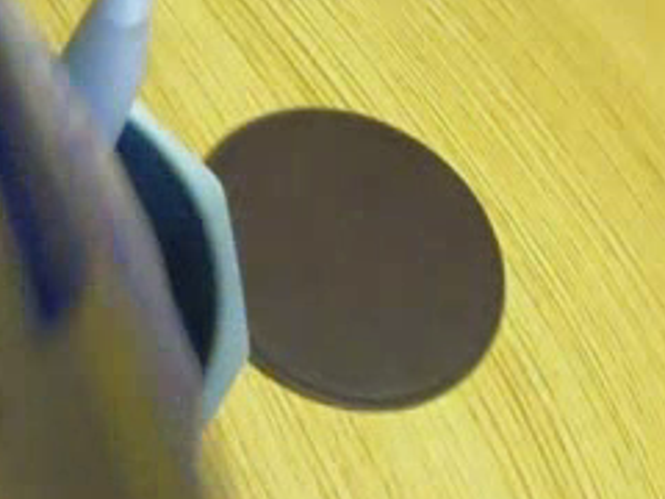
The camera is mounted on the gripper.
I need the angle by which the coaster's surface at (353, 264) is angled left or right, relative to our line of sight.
28 deg right.
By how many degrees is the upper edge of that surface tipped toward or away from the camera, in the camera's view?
25 deg away from the camera.
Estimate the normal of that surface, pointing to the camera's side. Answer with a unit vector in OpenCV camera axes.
x=0.41, y=-0.39, z=-0.82
